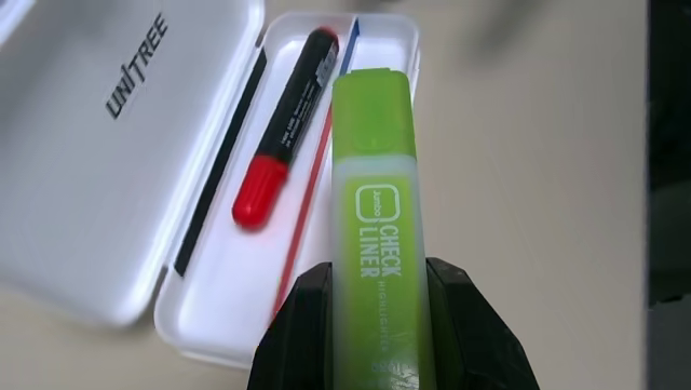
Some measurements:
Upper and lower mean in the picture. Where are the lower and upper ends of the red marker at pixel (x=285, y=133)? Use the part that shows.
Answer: (x=245, y=228) and (x=330, y=30)
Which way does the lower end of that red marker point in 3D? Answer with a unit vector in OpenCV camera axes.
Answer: (-0.28, 0.82, -0.50)
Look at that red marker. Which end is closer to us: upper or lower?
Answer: Lower.
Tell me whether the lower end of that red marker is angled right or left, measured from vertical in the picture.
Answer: Left.
